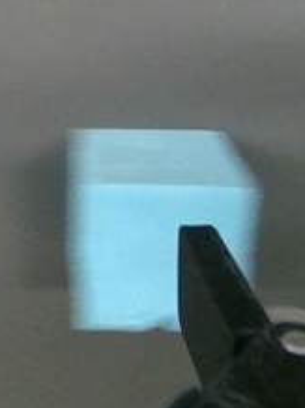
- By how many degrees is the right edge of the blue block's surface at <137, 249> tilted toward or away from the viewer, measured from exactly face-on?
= 5 deg away from the viewer
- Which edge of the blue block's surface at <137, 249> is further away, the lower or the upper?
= the lower edge
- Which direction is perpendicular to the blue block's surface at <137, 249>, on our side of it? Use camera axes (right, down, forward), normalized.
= x=0.10, y=0.41, z=-0.91
